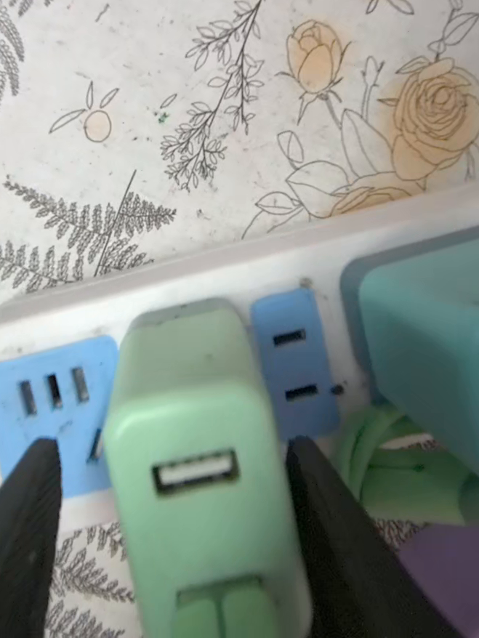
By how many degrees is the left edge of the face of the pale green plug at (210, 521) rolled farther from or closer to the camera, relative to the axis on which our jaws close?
0°
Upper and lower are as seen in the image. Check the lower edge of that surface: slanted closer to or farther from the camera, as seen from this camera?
Farther from the camera
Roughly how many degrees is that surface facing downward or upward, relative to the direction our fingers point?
Upward by 26°
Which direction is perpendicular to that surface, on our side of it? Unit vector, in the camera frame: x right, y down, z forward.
[0.15, 0.25, -0.96]
